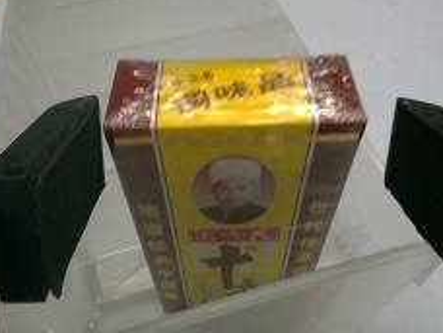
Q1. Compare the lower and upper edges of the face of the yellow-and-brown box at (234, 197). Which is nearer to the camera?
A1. Upper

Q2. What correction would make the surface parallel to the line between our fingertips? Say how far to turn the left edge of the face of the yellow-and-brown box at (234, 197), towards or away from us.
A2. Turn it 1° away from us

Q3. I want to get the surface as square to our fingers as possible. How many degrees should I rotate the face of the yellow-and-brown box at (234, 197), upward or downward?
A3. Turn it 26° up

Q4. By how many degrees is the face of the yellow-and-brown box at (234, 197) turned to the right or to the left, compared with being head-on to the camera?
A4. 6° right

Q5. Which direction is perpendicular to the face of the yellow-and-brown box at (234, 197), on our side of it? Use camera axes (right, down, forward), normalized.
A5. [0.04, 0.79, -0.61]

